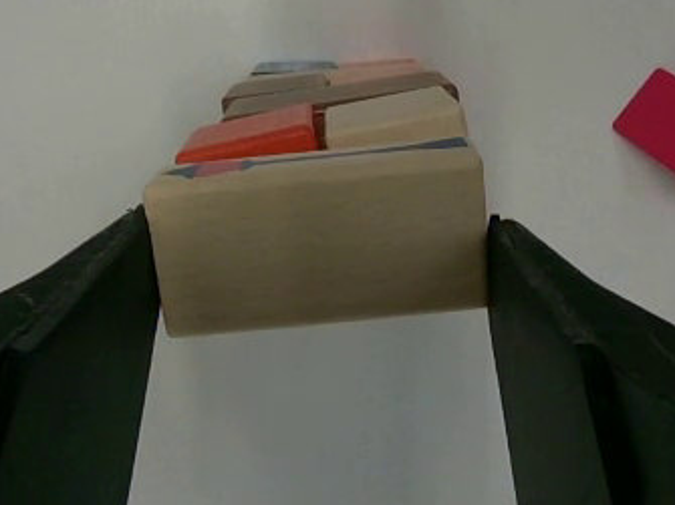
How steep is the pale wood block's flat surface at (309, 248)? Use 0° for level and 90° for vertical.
2 deg
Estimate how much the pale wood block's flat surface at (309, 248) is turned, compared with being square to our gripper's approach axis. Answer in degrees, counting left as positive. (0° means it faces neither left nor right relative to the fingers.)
0
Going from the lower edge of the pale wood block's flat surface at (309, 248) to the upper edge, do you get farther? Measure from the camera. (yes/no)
no
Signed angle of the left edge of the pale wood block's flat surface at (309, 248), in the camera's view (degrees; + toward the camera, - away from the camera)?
-3
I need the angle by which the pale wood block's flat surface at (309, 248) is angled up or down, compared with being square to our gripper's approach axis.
up by 36 deg
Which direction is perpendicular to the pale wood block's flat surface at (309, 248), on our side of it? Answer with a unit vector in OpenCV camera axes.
(-0.02, 0.38, -0.93)
